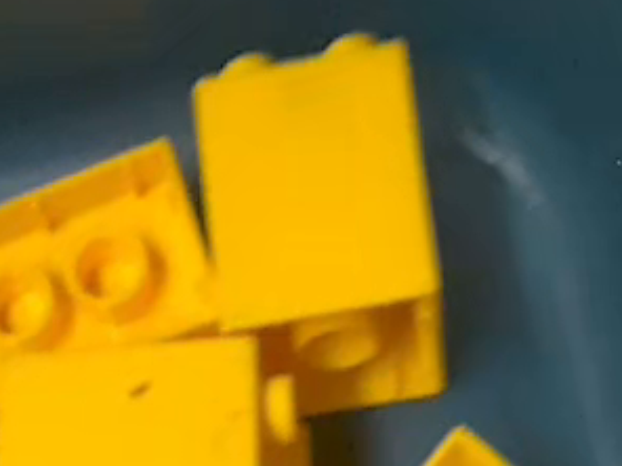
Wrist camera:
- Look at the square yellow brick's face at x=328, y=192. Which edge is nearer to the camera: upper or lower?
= The lower edge.
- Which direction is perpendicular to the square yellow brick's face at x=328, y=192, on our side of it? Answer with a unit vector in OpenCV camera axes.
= [-0.12, -0.48, -0.87]
